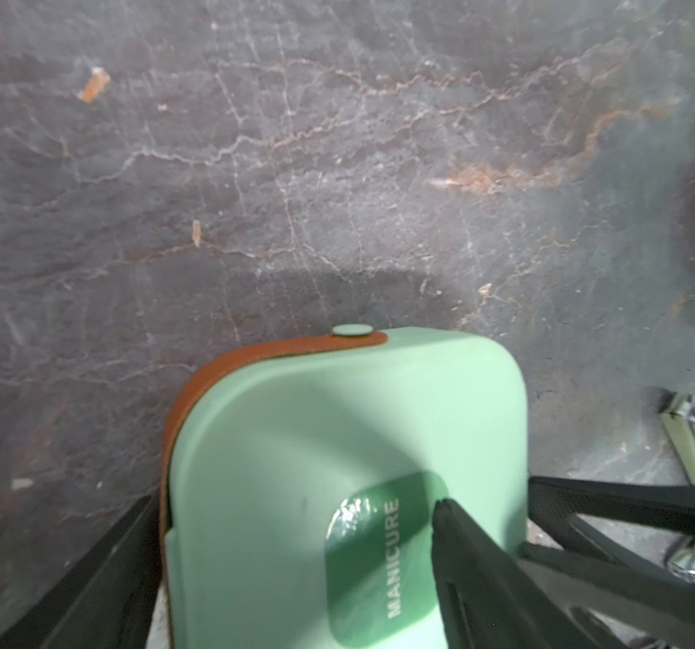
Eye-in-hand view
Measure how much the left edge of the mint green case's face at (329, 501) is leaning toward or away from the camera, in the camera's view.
30 degrees toward.
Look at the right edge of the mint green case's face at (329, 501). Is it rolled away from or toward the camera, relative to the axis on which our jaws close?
Away.
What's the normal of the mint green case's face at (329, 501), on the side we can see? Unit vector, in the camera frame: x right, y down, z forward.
(0.51, 0.03, -0.86)
